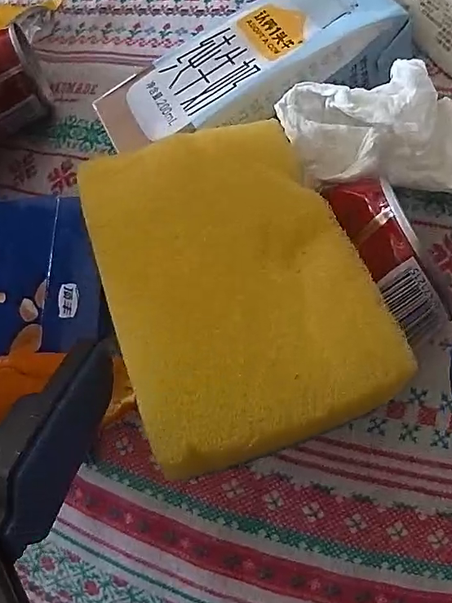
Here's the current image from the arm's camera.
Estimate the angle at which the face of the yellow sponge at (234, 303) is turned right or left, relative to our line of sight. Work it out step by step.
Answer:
Normal (right, down, forward): x=-0.08, y=-0.37, z=-0.93
Result: Left by 4 degrees
